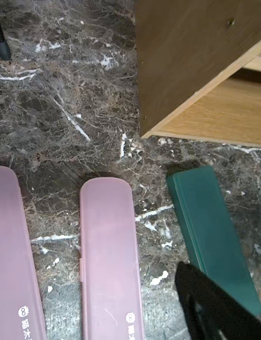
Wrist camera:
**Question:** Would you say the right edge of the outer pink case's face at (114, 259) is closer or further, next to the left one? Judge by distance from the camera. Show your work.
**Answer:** Normal (right, down, forward): x=0.37, y=-0.22, z=-0.90
Result: further

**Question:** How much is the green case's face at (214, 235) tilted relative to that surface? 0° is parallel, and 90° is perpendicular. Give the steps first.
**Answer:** Normal (right, down, forward): x=0.35, y=-0.23, z=-0.91
Other normal: x=0.37, y=-0.22, z=-0.90
Result: 1°

